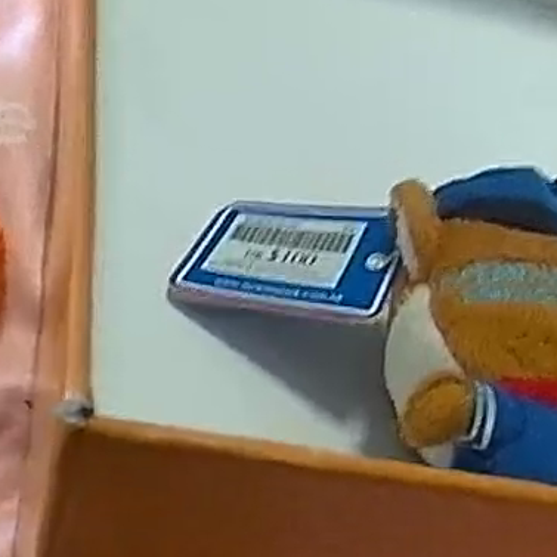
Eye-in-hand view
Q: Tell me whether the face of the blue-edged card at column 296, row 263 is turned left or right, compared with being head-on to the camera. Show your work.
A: Normal (right, down, forward): (-0.26, -0.75, -0.61)
Result: Left
